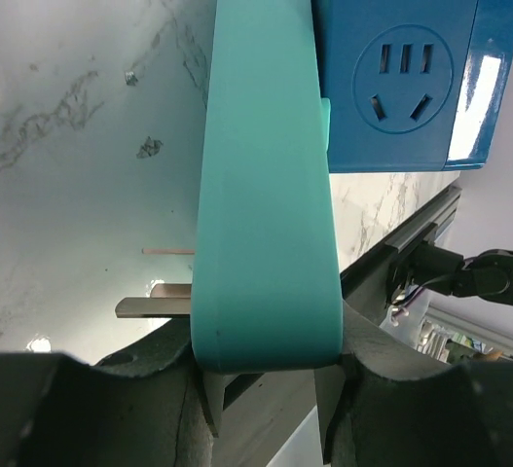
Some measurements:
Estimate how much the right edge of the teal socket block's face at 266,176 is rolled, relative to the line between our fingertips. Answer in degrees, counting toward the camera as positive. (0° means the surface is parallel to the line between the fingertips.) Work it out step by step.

Normal (right, down, forward): [0.02, -0.43, -0.90]
Line between the fingertips: [1.00, -0.01, -0.05]
Result: -4

